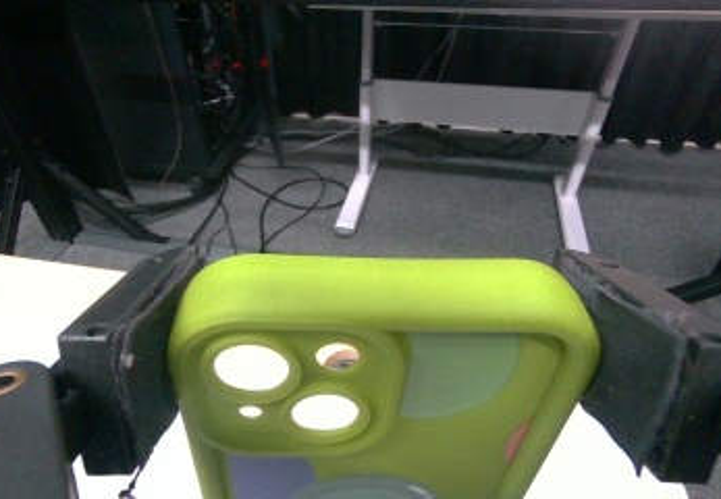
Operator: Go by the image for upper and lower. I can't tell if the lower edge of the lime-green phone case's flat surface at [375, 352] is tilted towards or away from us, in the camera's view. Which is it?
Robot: Away
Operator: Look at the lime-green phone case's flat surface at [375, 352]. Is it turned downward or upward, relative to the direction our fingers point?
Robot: Down
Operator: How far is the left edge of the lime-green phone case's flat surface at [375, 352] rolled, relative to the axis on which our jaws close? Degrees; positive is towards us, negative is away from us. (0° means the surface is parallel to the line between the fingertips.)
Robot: 2
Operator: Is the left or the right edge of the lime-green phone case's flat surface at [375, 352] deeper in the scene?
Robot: Right
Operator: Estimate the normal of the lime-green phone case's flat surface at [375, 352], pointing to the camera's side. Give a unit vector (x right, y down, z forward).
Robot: (0.10, 0.52, -0.85)
